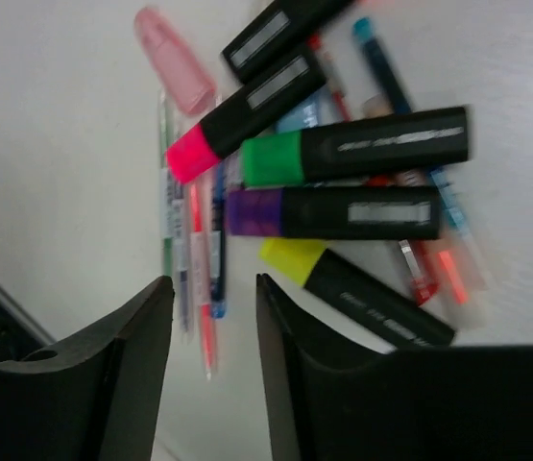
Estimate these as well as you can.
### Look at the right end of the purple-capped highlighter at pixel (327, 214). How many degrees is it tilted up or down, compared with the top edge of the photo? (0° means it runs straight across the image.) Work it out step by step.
Ends: right (441, 216); left (227, 213)
Result: 1° down

